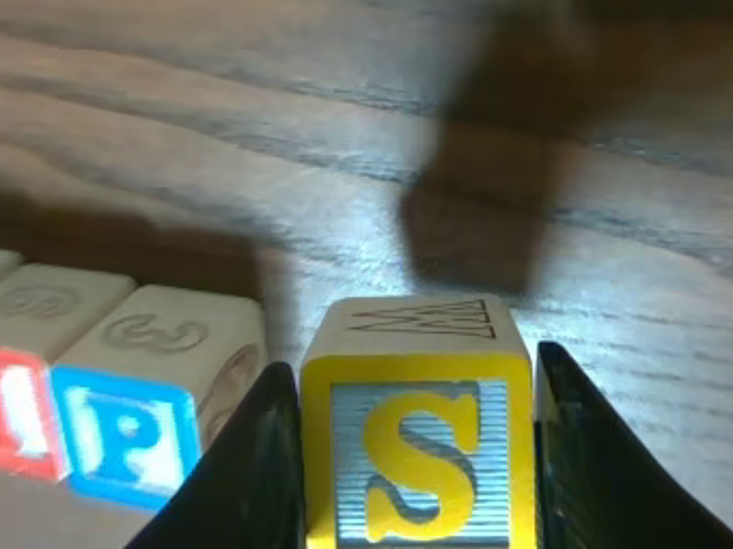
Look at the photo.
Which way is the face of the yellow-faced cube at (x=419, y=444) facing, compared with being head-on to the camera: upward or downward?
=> downward
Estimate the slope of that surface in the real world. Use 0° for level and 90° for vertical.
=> 21°
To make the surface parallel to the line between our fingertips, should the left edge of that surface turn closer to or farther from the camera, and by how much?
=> turn it 3° closer to the camera
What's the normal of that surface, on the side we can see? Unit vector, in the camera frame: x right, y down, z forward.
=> x=-0.10, y=0.19, z=-0.98
